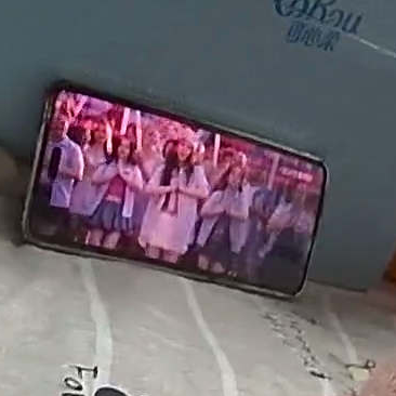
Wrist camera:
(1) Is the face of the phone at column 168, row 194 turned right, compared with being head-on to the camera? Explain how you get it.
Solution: Normal (right, down, forward): (0.51, 0.01, -0.86)
Result: yep
